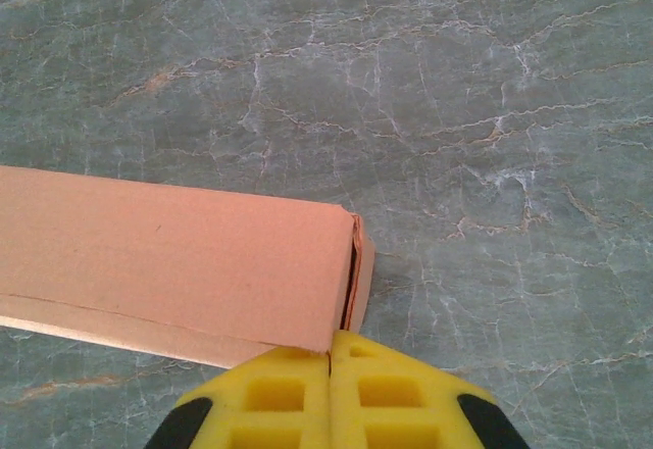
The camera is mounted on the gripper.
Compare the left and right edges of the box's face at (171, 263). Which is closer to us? right
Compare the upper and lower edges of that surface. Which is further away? upper
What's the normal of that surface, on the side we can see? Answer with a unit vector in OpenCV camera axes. x=-0.12, y=-0.40, z=-0.91
